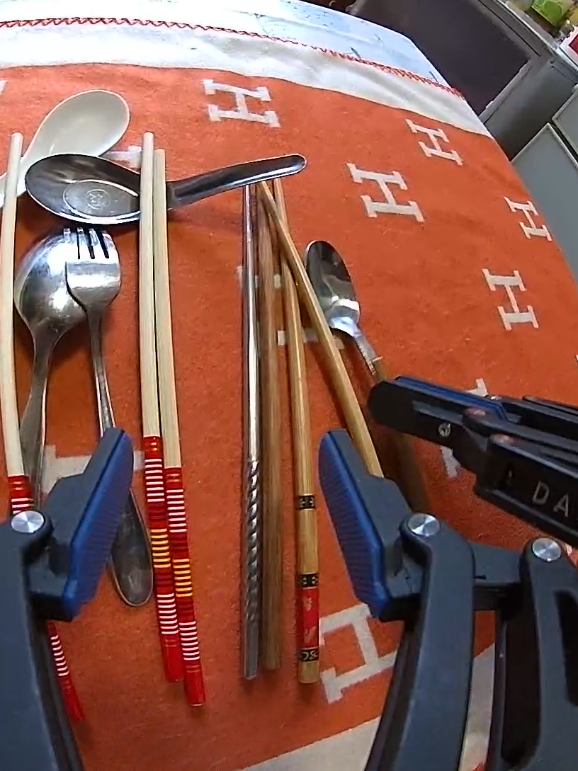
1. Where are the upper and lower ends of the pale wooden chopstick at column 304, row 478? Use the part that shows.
column 288, row 270 and column 307, row 683
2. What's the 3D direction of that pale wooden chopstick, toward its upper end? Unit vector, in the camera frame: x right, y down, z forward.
x=-0.07, y=-0.95, z=0.31
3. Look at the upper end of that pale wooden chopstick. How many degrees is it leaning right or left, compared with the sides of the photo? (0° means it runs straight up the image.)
left by 3 deg
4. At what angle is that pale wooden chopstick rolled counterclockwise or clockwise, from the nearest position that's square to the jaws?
counterclockwise by 1 deg
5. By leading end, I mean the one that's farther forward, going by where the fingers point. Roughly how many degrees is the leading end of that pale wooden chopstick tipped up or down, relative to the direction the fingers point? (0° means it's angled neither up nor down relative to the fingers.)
up by 49 deg
